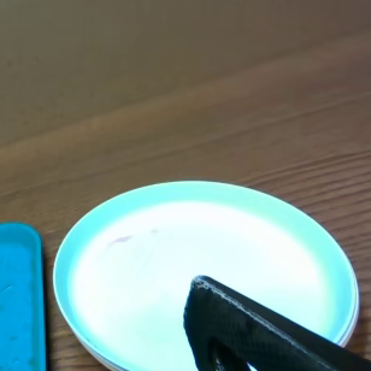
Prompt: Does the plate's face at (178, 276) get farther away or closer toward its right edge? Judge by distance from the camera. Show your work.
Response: Normal (right, down, forward): x=-0.13, y=-0.79, z=-0.60
Result: Closer.

